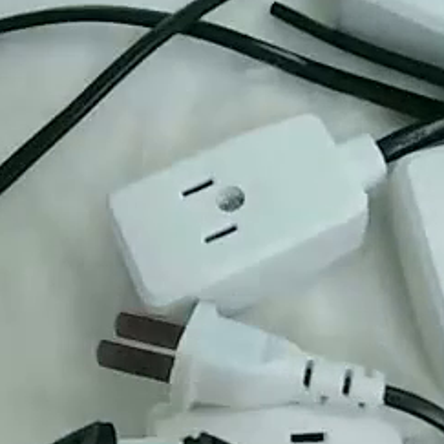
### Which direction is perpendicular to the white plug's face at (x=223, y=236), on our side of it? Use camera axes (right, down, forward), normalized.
x=-0.08, y=-0.41, z=-0.91

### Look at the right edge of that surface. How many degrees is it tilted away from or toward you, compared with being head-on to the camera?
5° toward me.

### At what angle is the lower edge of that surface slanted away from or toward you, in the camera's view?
23° toward me.

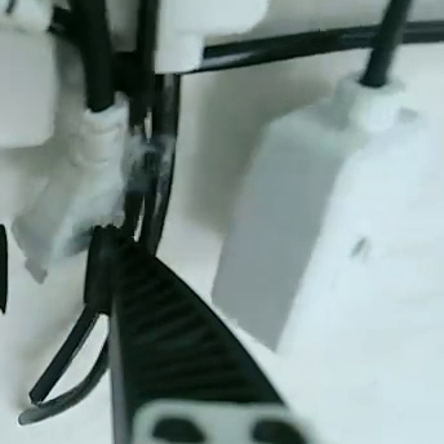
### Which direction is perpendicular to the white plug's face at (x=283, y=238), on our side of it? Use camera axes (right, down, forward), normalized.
x=-0.39, y=0.40, z=-0.83

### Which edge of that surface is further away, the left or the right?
The left edge.

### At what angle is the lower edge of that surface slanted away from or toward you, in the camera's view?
27° away from me.

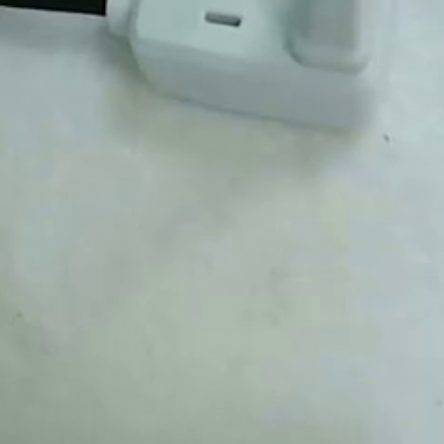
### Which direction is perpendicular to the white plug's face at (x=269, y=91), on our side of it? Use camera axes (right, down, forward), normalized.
x=-0.25, y=0.68, z=-0.69

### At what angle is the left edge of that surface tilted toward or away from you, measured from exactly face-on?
16° away from me.

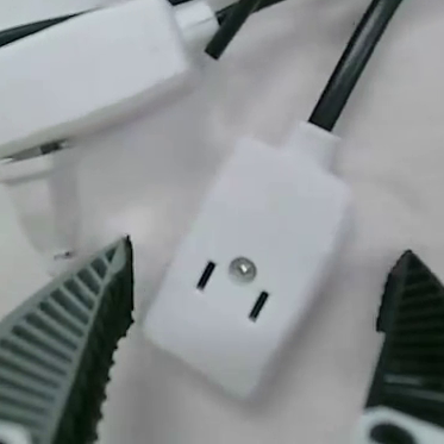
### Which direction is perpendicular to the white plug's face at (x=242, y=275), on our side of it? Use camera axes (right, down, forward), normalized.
x=-0.17, y=0.14, z=-0.98

